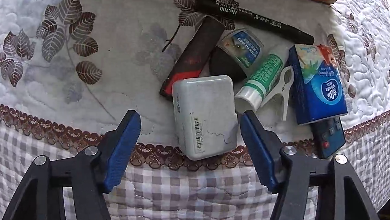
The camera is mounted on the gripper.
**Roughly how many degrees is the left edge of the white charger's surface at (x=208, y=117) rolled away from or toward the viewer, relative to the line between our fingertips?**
toward the viewer by 17 degrees

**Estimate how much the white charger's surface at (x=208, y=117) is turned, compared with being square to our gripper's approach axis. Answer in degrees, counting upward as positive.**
26

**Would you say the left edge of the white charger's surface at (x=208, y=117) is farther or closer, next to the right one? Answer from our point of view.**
closer

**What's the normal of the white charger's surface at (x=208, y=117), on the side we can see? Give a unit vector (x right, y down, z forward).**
x=0.34, y=0.04, z=-0.94

